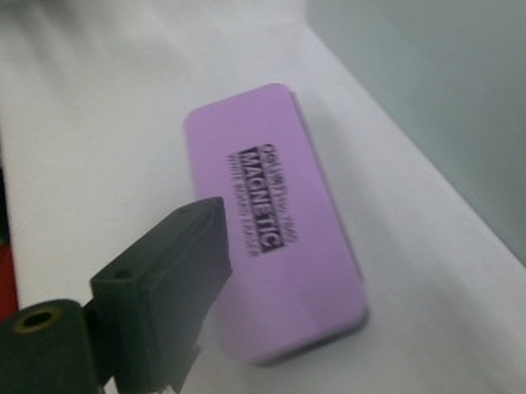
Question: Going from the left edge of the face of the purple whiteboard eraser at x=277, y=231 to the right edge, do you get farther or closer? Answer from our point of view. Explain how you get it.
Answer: Normal (right, down, forward): x=-0.30, y=-0.46, z=-0.83
Result: Closer.

